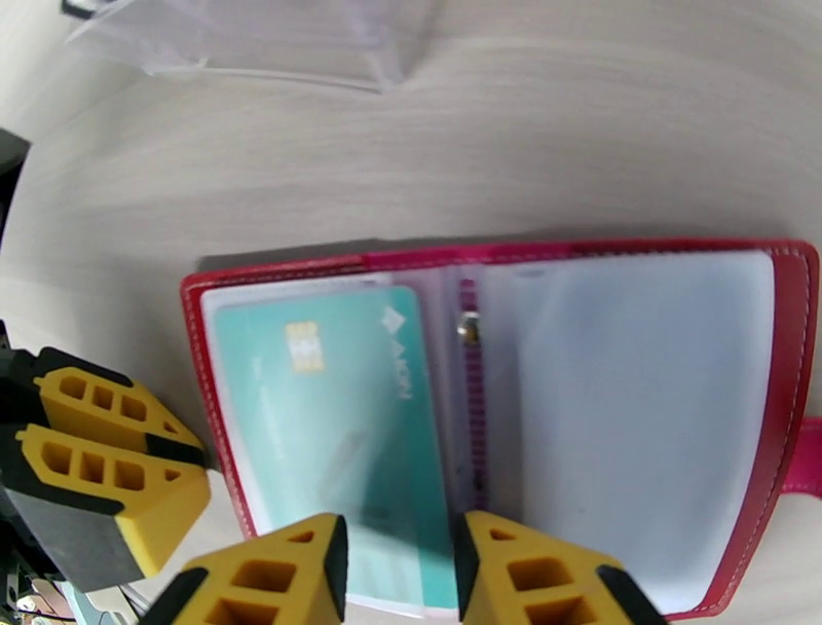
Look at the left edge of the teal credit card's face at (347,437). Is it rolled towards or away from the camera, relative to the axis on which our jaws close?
Away
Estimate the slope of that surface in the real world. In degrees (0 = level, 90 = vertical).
1°
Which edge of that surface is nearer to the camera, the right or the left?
Right
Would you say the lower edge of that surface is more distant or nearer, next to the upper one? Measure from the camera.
More distant
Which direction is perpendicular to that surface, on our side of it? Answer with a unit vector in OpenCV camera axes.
(-0.33, 0.19, -0.92)
